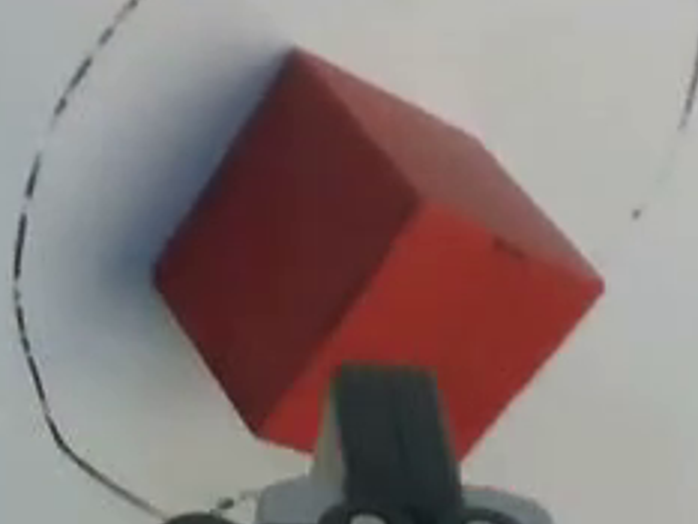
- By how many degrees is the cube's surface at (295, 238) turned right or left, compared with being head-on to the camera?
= 54° left.
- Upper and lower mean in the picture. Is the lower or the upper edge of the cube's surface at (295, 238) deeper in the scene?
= Upper.
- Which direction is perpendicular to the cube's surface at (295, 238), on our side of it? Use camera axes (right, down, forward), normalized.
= [-0.76, -0.24, -0.60]
